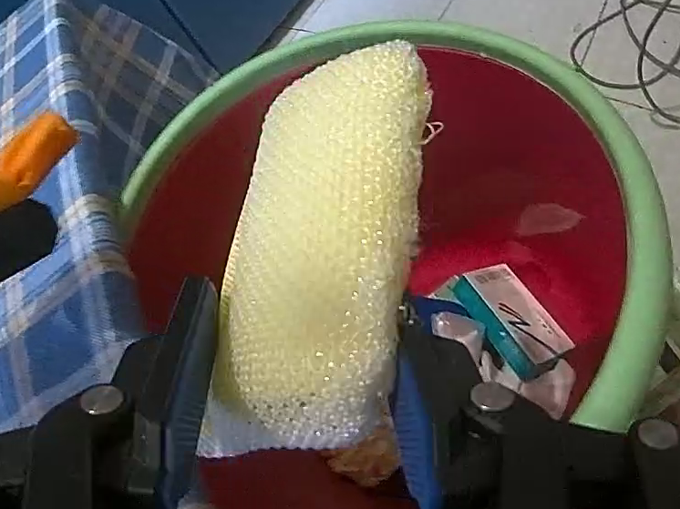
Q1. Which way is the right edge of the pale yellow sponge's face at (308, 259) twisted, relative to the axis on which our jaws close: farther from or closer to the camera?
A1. Closer to the camera.

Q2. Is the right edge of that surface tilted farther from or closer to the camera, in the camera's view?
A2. Closer to the camera.

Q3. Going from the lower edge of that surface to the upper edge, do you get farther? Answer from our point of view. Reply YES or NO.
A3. YES

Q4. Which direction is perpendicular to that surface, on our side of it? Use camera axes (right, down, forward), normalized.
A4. x=-0.42, y=-0.26, z=-0.87

